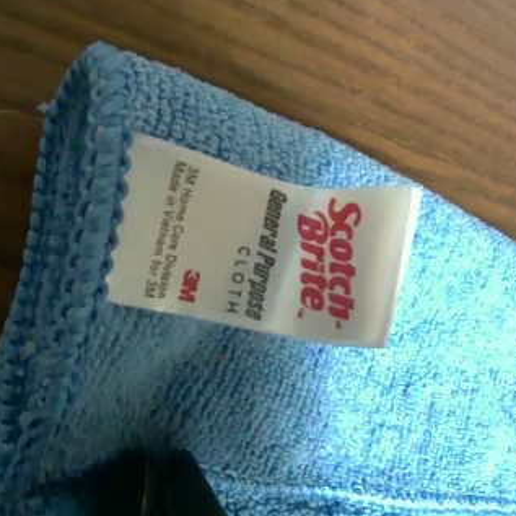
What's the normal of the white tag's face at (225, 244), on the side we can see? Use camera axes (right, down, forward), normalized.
[0.54, 0.09, -0.84]
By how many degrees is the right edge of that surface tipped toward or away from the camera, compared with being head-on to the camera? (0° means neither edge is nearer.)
away by 29°
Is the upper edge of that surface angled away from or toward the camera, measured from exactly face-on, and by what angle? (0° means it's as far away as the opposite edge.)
toward by 4°
